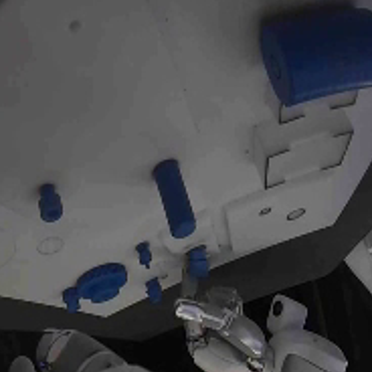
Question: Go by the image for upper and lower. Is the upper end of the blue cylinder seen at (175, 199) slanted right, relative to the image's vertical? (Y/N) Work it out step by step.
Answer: Ends: upper (162, 161); lower (186, 236)
Result: N

